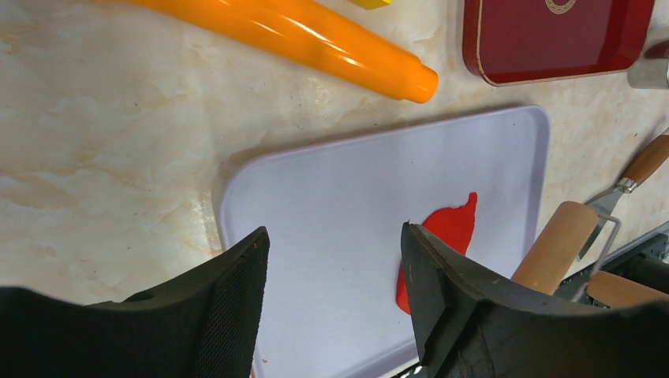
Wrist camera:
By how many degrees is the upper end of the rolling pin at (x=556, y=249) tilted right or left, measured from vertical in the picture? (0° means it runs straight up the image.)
right by 33°
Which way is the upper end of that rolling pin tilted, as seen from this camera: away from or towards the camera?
away
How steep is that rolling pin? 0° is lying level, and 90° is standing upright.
4°
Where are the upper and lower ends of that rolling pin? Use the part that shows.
(x=585, y=205) and (x=528, y=291)
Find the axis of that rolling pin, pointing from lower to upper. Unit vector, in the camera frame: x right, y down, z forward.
(0.64, -0.75, 0.18)
